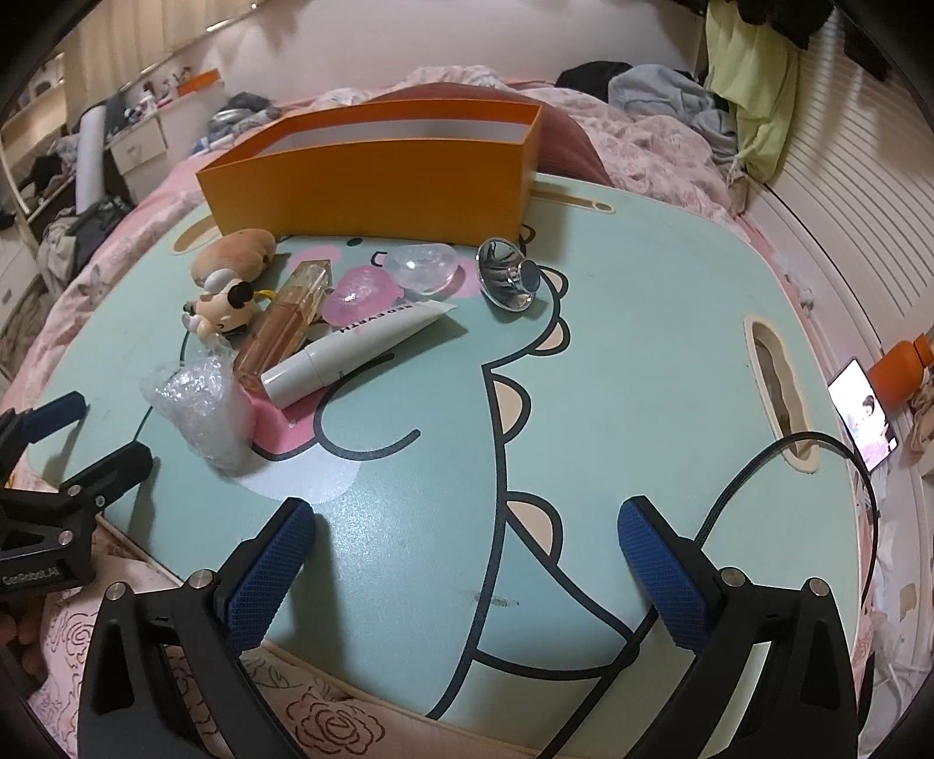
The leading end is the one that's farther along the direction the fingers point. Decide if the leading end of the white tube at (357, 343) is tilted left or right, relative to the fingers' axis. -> Right
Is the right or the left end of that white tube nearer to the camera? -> Left
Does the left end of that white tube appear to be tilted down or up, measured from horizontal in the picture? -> Down
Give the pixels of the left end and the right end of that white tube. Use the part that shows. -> (267, 395) and (451, 297)
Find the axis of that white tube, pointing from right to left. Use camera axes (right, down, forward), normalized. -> (-0.80, 0.47, -0.36)
